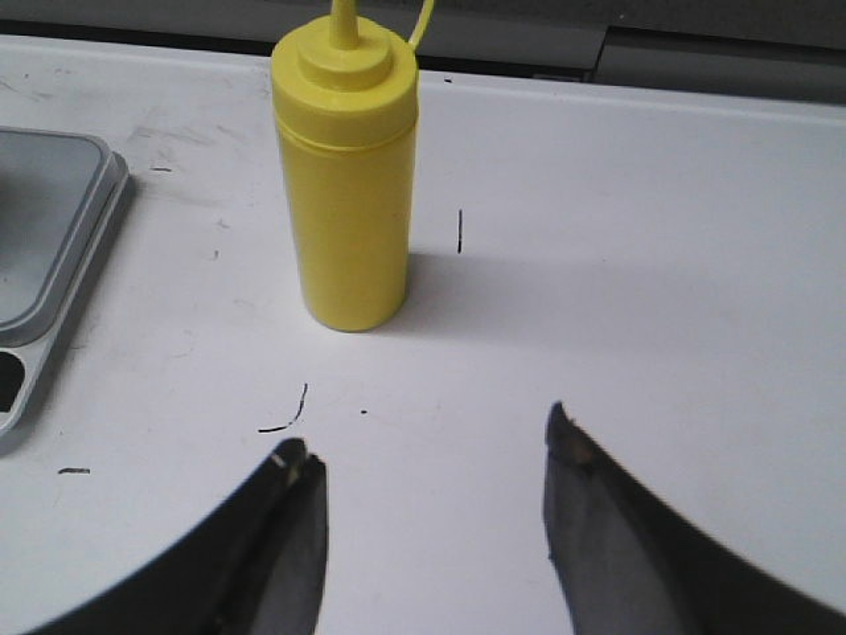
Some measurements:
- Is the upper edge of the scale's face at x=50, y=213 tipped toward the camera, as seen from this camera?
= no
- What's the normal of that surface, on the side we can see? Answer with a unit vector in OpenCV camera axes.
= x=0.10, y=-0.53, z=-0.84
